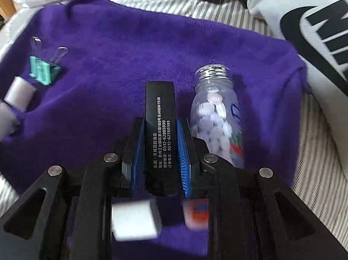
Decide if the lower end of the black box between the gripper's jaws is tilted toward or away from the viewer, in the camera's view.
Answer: Toward the viewer.
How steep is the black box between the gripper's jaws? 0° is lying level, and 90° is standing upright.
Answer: 1°.
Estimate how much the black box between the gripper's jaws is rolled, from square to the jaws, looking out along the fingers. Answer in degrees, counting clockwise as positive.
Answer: -2
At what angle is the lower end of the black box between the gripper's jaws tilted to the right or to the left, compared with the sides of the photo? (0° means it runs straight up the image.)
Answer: 1° to the right.
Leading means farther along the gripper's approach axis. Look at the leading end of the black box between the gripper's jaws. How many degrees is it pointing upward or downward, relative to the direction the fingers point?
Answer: 46° upward.
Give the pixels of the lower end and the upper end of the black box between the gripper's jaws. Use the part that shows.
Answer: (162, 196) and (160, 81)
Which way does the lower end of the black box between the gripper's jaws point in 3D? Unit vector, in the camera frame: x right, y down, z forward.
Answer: [0.04, 0.98, -0.20]
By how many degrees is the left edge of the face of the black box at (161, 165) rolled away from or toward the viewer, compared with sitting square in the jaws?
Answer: 1° away from the viewer.
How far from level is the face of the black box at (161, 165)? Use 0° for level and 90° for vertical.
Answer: 7°.
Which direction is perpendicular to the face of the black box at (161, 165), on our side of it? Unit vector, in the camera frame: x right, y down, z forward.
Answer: [0.05, -0.16, -0.99]
